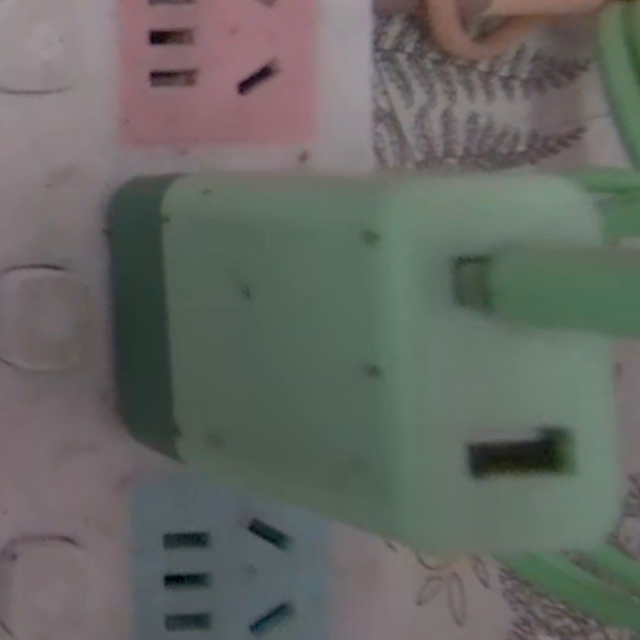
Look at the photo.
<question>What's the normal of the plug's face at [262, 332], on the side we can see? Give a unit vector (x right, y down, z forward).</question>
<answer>(-0.69, 0.09, -0.72)</answer>
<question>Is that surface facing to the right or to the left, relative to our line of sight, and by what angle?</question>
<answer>left by 46°</answer>
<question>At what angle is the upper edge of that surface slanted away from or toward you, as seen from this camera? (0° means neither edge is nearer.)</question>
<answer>toward by 7°</answer>
